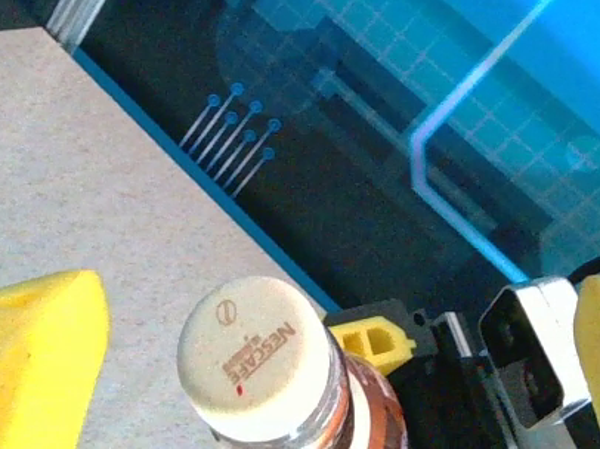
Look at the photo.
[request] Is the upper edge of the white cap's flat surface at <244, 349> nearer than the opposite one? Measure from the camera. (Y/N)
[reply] N
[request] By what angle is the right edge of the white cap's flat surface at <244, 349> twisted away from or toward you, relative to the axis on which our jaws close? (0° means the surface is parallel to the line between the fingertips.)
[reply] toward by 11 deg
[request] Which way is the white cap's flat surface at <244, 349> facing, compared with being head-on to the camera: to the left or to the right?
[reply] left
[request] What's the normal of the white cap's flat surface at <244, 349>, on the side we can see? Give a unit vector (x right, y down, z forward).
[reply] x=-0.25, y=-0.46, z=-0.85
